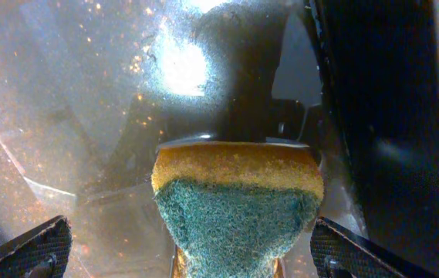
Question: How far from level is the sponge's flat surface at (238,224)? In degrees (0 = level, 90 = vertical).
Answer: 3 degrees

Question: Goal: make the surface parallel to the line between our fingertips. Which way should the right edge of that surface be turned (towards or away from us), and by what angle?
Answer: turn it 5 degrees away from us

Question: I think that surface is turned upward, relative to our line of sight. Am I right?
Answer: no

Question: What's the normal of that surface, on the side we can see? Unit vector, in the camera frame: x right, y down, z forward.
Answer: x=0.02, y=0.34, z=-0.94

